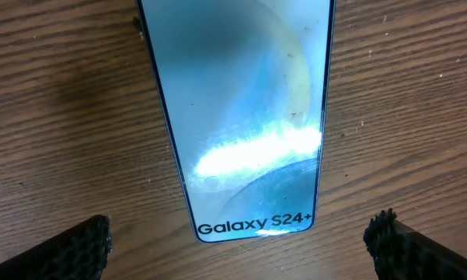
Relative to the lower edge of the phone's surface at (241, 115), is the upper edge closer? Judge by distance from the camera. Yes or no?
yes
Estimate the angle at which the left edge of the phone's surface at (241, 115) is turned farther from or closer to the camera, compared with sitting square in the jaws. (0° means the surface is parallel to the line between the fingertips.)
closer to the camera by 5°
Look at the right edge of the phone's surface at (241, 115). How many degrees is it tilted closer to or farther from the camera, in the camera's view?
farther from the camera by 7°
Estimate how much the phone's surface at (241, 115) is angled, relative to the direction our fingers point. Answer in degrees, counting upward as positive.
-3
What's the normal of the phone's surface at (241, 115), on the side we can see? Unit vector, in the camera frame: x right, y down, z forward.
[0.08, 0.49, -0.87]
